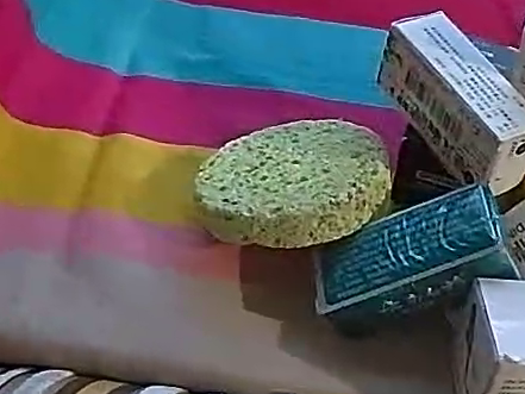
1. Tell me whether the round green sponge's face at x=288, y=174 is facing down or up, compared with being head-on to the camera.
up
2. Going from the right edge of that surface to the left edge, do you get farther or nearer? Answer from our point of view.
farther
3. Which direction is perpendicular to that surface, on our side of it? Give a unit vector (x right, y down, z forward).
x=-0.19, y=-0.86, z=-0.48
